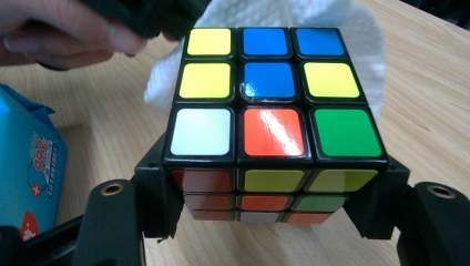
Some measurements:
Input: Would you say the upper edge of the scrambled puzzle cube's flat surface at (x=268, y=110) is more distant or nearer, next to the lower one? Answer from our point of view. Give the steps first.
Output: Normal (right, down, forward): [0.00, -0.55, -0.84]
Result: more distant
